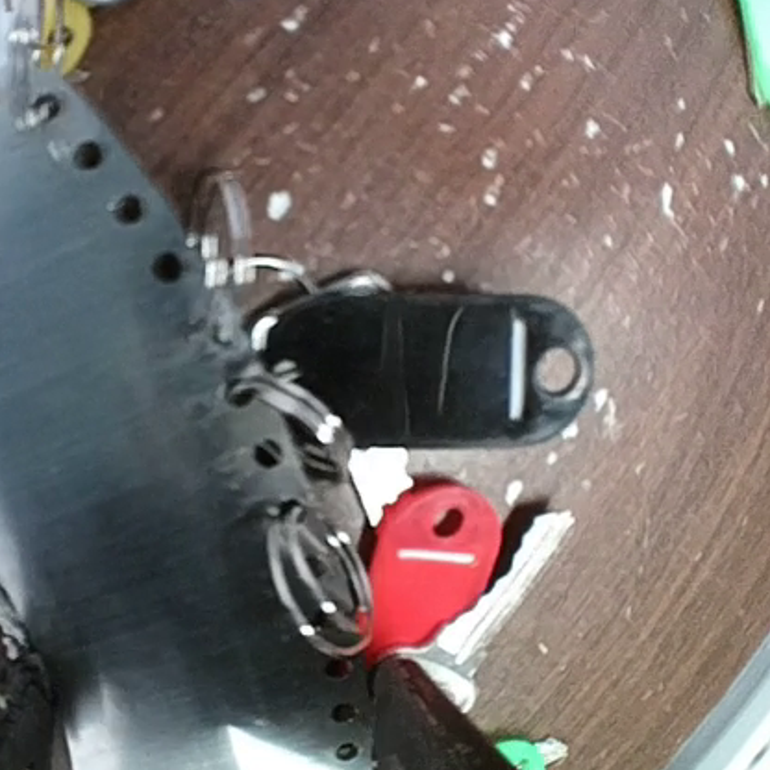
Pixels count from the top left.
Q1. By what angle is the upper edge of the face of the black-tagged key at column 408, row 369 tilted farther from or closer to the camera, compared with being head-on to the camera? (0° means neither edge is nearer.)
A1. closer by 6°

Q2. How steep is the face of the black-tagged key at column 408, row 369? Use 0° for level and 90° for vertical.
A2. 11°

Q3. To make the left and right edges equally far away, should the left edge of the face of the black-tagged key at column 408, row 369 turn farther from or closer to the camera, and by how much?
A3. turn it farther from the camera by 10°

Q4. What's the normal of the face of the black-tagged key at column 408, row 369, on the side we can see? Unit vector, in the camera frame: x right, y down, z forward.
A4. x=0.14, y=0.12, z=-0.98

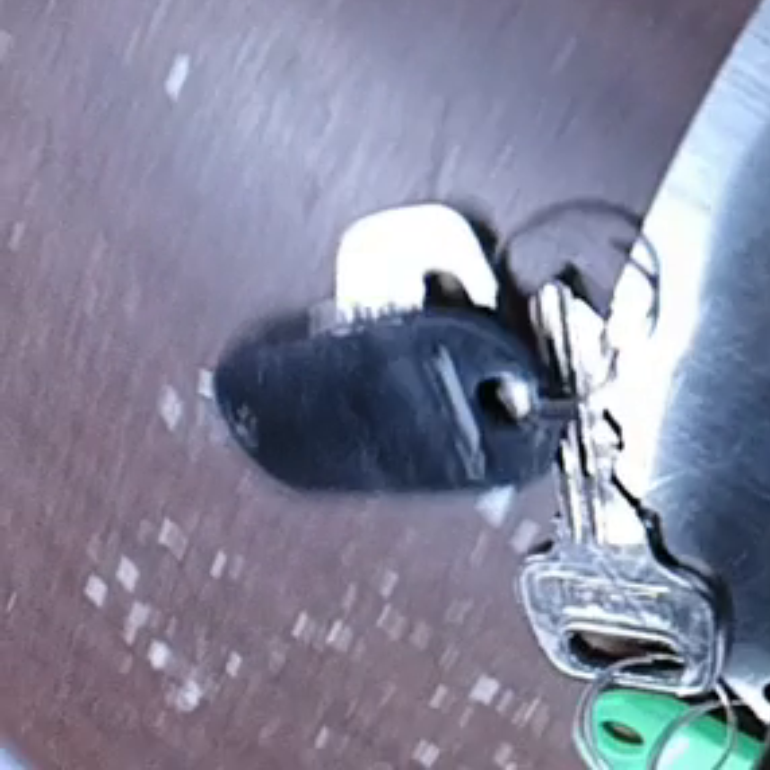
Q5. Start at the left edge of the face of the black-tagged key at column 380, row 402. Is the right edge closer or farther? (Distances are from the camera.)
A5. closer

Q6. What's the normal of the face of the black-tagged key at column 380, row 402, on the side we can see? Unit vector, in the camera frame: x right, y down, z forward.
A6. x=-0.51, y=0.44, z=-0.74

